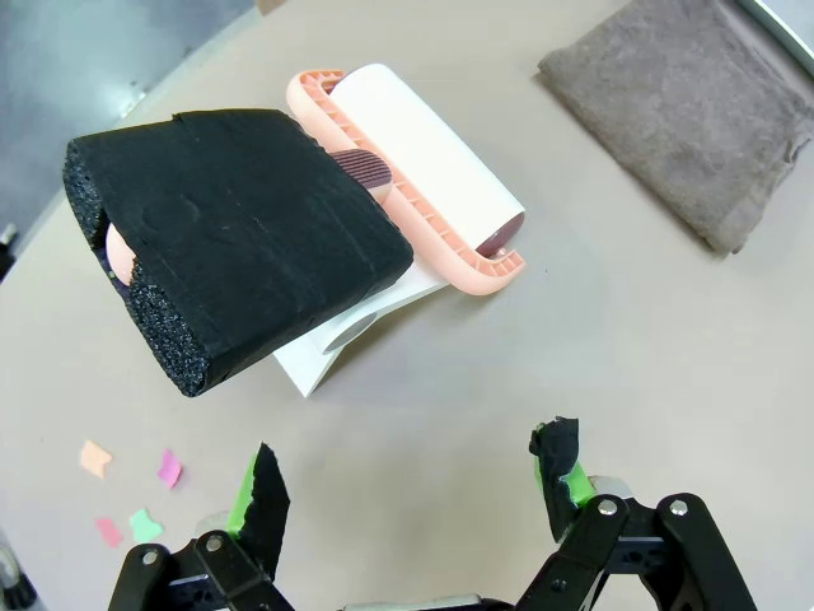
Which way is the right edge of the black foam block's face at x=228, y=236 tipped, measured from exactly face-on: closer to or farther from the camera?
Farther from the camera
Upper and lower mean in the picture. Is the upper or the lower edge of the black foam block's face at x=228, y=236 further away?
The upper edge
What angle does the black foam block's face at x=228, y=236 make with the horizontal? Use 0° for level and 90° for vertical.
48 deg
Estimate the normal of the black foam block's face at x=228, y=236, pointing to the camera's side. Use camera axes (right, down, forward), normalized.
(0.53, -0.52, -0.67)
